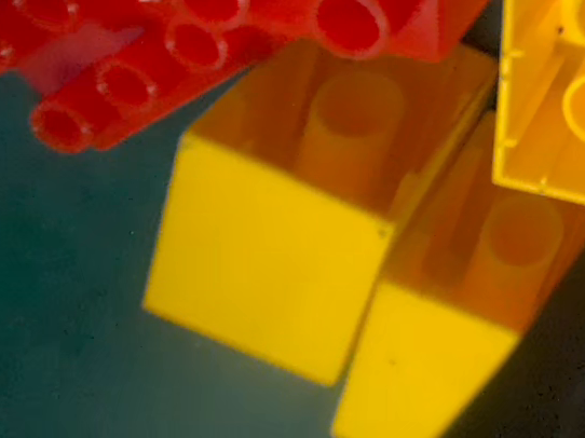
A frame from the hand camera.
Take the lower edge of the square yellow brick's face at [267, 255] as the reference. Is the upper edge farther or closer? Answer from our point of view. closer
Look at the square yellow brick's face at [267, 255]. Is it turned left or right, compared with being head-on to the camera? left
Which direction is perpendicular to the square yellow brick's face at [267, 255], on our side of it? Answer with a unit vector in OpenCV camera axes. x=-0.52, y=0.68, z=-0.52
